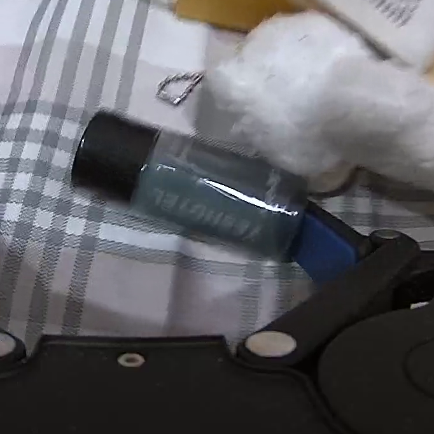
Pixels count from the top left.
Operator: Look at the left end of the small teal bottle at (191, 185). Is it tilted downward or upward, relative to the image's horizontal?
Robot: Upward.
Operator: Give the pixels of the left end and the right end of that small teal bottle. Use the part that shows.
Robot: (79, 139) and (304, 228)
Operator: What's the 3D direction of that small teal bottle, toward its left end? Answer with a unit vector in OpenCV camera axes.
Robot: x=-0.93, y=-0.37, z=-0.06
